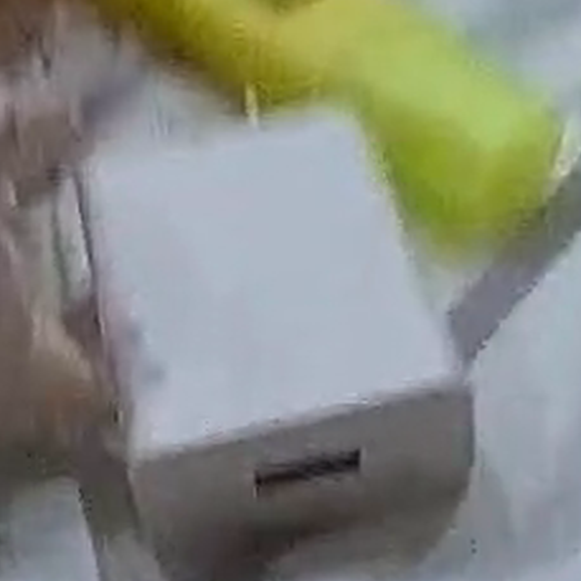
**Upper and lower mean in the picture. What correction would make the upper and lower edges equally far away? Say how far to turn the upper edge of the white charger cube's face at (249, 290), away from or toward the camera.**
turn it toward the camera by 42°

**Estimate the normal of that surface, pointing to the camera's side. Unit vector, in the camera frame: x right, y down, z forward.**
(-0.05, -0.67, -0.74)

